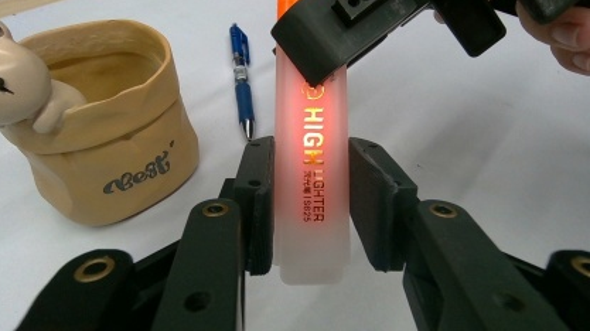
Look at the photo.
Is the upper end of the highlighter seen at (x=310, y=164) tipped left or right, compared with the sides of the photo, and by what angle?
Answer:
Right by 1°.
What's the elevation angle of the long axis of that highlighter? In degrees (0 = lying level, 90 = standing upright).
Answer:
43°.
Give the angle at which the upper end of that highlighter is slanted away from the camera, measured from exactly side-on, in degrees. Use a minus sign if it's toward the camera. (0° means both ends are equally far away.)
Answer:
-6
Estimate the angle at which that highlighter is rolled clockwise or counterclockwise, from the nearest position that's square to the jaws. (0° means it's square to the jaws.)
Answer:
Clockwise by 1°.
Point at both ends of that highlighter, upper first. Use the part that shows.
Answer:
(x=312, y=45) and (x=308, y=284)
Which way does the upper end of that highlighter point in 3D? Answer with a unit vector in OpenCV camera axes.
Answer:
[0.01, -1.00, -0.09]
